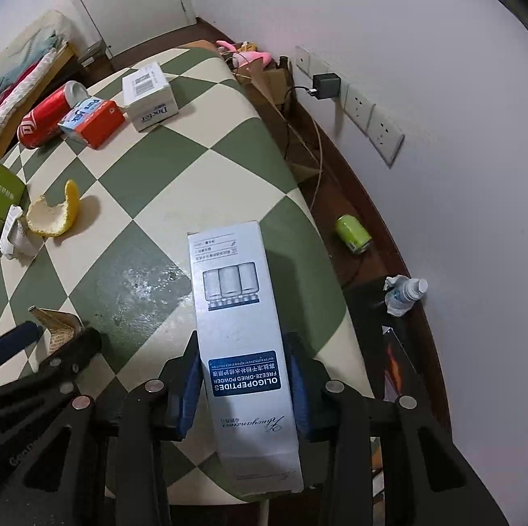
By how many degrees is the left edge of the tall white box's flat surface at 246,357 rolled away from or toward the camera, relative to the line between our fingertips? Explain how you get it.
Normal (right, down, forward): [-0.02, -0.34, -0.94]
Line between the fingertips: [1.00, 0.00, 0.08]
Result: 6 deg away.
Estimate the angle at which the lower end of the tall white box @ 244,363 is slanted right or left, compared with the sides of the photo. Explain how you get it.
Ends: lower 265,498; upper 224,225
Result: 9 deg right.
